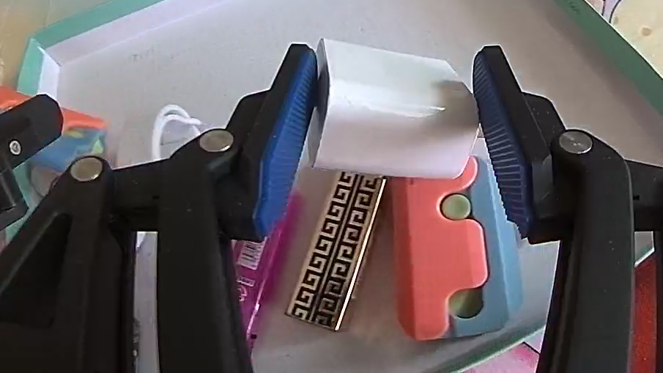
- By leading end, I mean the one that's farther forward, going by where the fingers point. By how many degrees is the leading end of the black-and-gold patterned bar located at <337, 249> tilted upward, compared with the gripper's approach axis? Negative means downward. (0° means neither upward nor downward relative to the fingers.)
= 28
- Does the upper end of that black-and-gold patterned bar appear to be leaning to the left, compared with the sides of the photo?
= No.
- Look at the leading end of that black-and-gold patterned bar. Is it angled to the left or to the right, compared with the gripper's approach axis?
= Right.
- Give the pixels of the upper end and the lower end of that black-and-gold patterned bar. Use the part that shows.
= <359, 171> and <314, 326>
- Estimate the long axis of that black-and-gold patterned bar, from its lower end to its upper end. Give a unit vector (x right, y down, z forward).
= (0.28, -0.93, 0.24)
